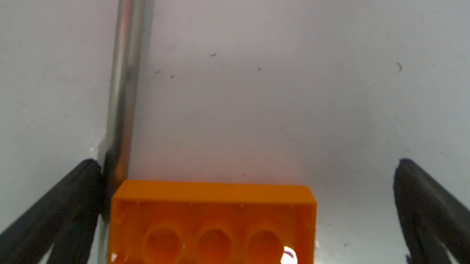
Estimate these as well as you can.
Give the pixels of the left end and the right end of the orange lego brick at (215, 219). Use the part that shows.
(108, 222) and (318, 217)
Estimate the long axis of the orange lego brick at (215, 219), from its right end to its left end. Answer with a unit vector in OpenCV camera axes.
x=-1.00, y=-0.02, z=-0.09
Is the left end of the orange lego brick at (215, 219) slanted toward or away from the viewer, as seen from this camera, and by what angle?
Toward by 2 degrees.
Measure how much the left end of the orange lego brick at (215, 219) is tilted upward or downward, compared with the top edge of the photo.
Down by 1 degree.
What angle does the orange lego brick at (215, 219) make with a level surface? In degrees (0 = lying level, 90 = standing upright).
2 degrees.
